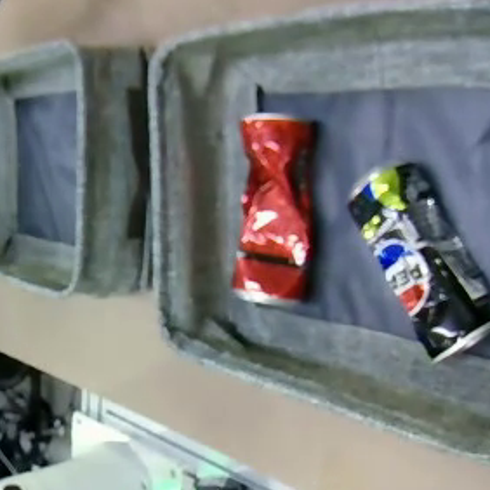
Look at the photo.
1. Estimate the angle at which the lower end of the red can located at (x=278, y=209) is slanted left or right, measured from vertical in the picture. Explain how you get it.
Ends: lower (x=270, y=303); upper (x=281, y=115)
Result: Left by 3 deg.
